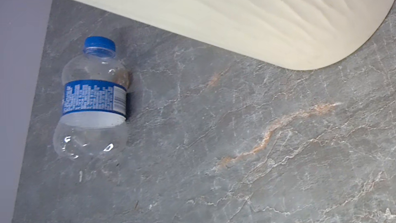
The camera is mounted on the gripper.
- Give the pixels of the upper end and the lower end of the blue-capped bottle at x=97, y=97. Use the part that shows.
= x=102, y=36 and x=93, y=159
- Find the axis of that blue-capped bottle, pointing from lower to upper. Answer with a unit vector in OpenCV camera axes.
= (-0.05, -0.90, 0.43)
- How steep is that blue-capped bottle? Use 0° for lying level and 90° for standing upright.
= 5 degrees
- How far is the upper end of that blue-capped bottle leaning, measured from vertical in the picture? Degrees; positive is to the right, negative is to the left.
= 4
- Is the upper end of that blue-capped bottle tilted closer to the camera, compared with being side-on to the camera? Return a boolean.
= false
